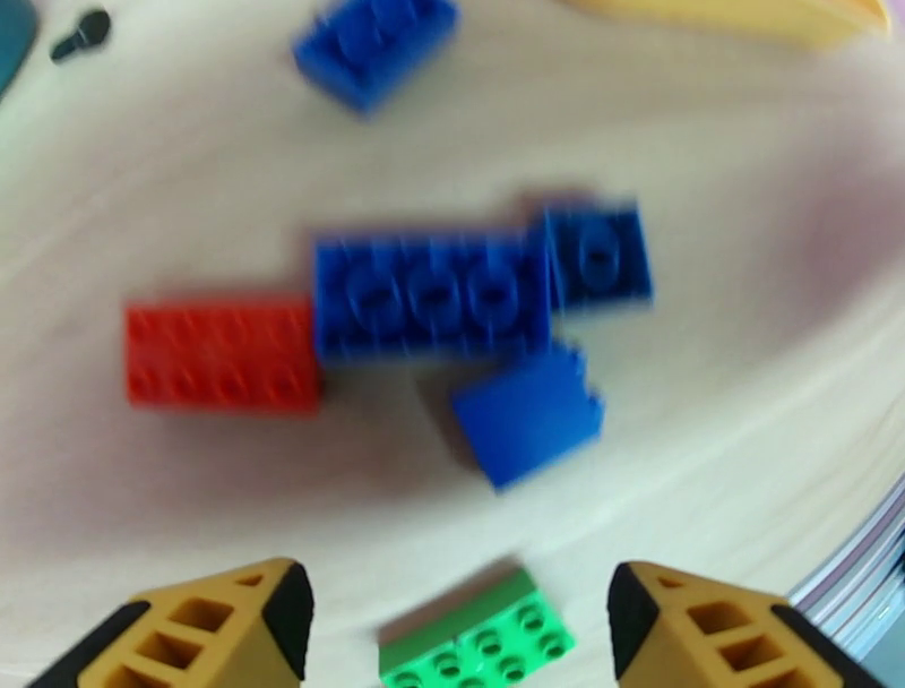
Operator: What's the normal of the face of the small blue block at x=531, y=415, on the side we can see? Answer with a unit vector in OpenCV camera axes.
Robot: x=0.12, y=0.01, z=-0.99
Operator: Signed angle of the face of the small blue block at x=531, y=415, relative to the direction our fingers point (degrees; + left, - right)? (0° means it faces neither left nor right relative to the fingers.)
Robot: -7
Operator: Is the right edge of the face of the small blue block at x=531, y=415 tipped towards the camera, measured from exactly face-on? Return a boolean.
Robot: False
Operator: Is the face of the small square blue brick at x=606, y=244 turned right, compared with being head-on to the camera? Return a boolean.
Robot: True
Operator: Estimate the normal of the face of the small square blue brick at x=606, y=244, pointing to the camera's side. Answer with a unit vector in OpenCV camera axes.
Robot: x=0.11, y=0.09, z=-0.99
